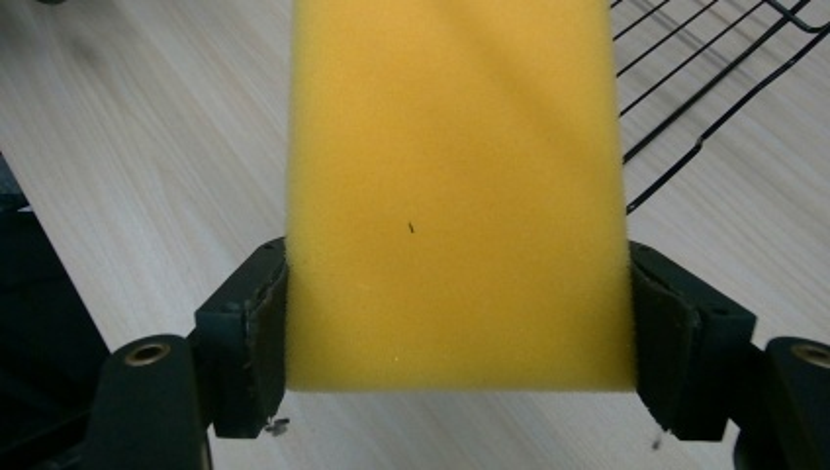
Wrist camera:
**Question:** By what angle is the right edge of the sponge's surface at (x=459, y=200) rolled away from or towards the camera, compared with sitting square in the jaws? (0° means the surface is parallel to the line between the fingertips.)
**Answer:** 1 deg towards

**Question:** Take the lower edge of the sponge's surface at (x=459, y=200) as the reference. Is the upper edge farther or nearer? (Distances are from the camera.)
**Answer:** farther

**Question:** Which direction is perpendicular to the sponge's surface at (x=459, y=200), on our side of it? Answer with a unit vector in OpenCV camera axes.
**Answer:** x=0.00, y=-0.10, z=-1.00

